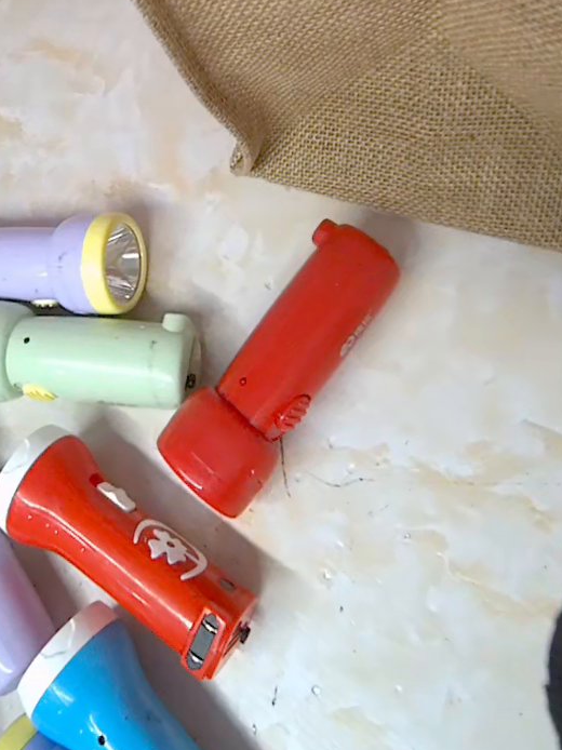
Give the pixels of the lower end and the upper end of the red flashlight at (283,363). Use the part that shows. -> (189,487) and (376,241)
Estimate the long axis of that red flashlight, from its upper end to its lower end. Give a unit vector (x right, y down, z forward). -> (-0.63, 0.77, -0.06)
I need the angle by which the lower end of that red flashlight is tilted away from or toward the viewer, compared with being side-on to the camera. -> 5° toward
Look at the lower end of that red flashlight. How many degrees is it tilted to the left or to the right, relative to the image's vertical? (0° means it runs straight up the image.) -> 37° left
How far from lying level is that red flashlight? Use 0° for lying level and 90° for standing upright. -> 6°
